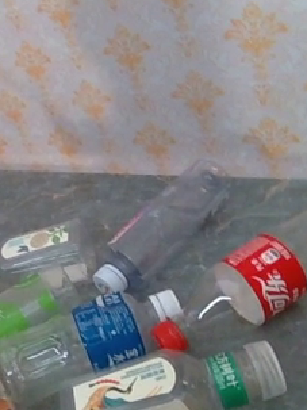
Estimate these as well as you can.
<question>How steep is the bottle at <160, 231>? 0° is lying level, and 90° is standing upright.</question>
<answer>2 deg</answer>
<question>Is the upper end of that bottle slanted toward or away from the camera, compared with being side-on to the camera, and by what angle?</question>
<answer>34 deg away</answer>
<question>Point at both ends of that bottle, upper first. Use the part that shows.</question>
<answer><220, 168> and <101, 292></answer>
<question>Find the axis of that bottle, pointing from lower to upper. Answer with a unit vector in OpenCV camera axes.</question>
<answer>[0.58, -0.59, 0.56]</answer>
